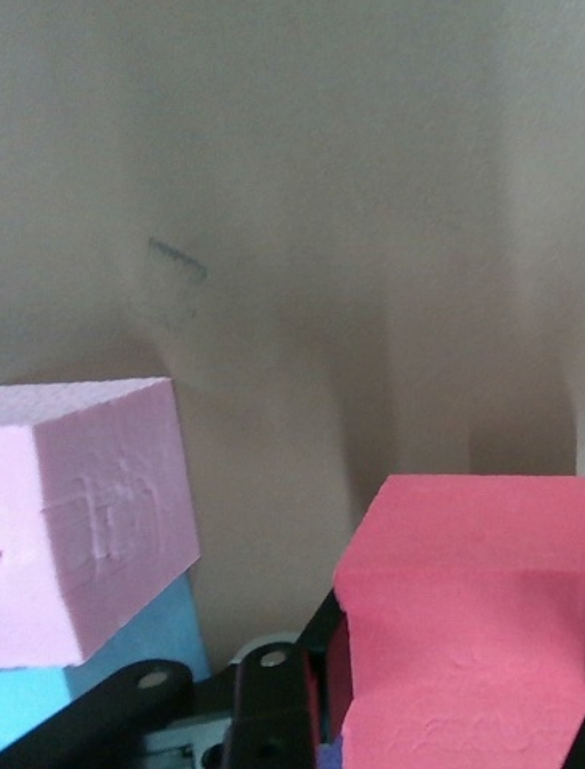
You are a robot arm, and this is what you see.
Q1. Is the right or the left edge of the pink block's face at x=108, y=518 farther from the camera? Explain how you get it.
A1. Normal (right, down, forward): [0.93, -0.04, -0.38]
Result: right

